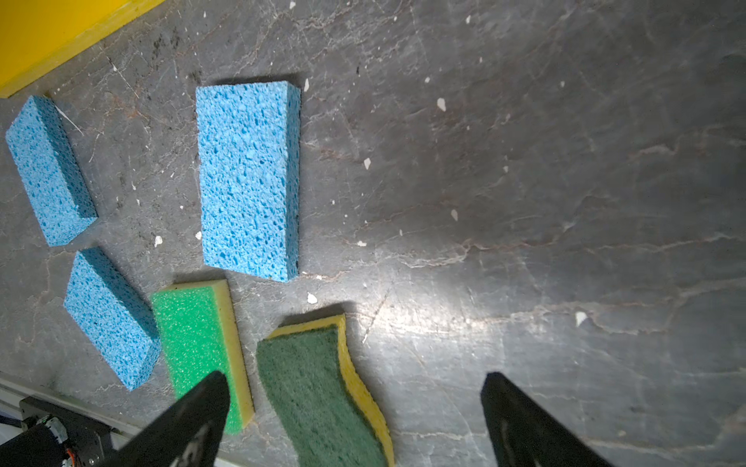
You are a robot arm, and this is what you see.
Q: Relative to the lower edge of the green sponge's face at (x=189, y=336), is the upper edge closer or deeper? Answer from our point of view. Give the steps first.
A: Normal (right, down, forward): [-0.25, 0.15, -0.96]
Result: Closer
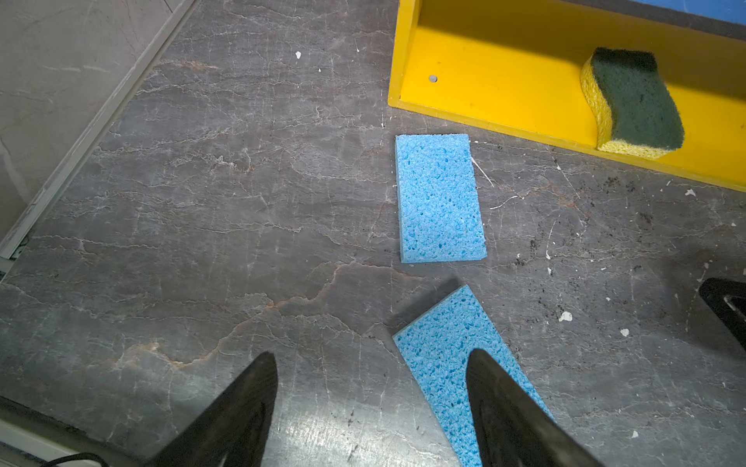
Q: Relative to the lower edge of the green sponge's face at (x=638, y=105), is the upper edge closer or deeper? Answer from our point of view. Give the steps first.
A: Normal (right, down, forward): [0.03, -0.24, -0.97]
Result: Deeper
